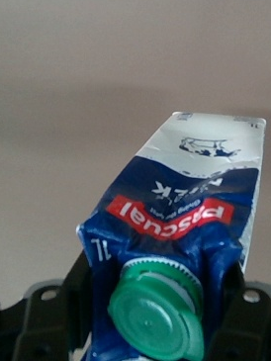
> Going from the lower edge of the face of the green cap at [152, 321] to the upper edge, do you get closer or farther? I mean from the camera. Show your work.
Normal (right, down, forward): x=-0.44, y=0.36, z=-0.82
Result: closer
